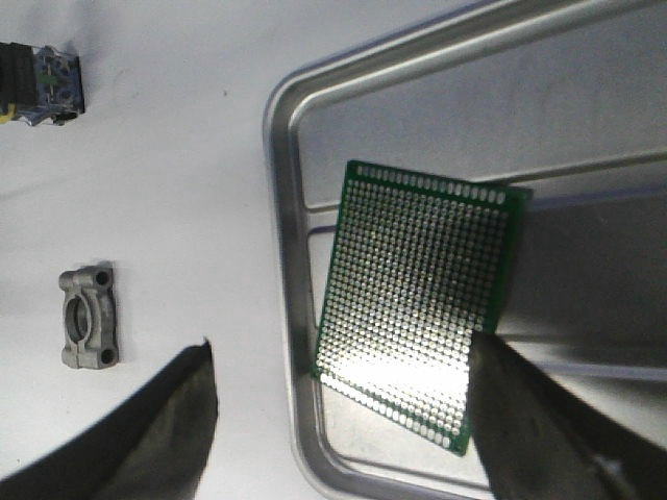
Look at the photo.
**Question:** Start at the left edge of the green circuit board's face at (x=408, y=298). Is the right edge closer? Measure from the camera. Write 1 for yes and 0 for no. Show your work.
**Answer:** Normal (right, down, forward): x=-0.61, y=0.06, z=-0.79
Result: 1

